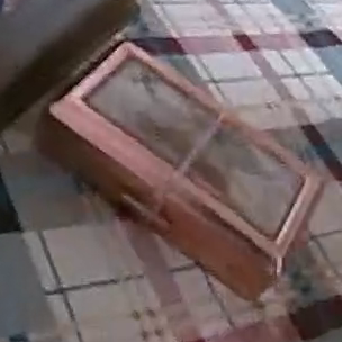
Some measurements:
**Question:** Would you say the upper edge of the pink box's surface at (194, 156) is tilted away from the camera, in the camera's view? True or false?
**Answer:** True.

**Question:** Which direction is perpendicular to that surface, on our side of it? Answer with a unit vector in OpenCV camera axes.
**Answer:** [0.38, -0.60, -0.70]

